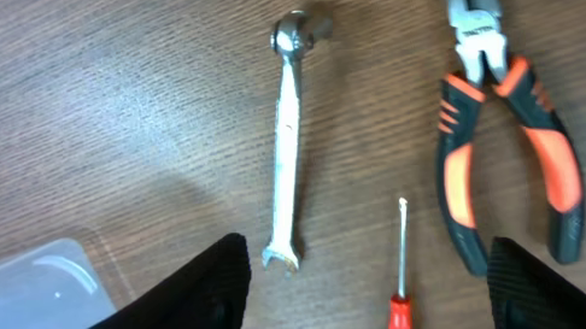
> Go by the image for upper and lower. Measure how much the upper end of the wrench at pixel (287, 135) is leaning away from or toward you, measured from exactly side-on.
toward by 35°
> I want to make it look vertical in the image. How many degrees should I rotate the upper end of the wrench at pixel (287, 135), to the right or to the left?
turn it left by 3°
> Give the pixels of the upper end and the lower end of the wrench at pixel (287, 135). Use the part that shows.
(293, 5) and (282, 271)
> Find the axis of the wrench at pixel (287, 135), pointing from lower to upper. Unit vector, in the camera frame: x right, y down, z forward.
[0.03, -0.82, -0.58]
